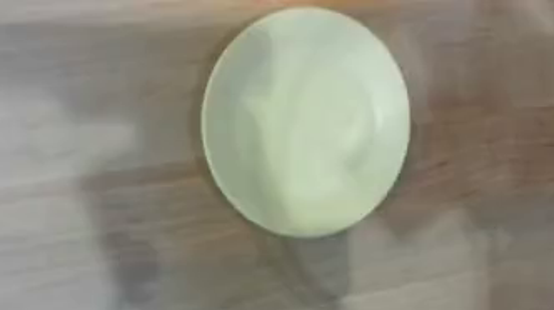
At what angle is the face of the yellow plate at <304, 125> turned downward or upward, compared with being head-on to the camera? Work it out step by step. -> Normal (right, down, forward): [0.24, 0.05, -0.97]
Result: 0°
